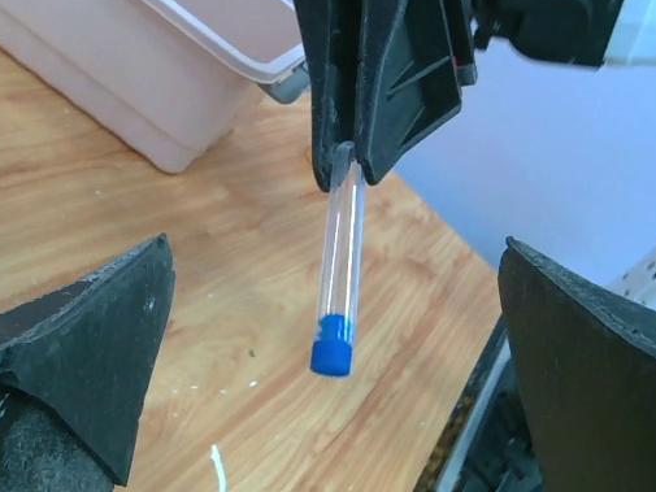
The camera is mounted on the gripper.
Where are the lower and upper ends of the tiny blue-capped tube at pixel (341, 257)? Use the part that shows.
(330, 376) and (351, 143)
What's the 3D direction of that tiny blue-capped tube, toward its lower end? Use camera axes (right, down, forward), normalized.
x=-0.09, y=0.87, z=-0.49
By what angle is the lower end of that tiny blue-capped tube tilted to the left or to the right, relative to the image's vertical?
5° to the left
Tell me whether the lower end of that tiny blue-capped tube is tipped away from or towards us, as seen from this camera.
Towards us
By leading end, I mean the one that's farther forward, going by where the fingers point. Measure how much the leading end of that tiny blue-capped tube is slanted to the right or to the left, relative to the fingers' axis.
4° to the right
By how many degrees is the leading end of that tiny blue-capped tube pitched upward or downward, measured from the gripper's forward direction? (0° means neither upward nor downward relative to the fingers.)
3° upward
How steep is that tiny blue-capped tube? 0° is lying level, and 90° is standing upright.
20°
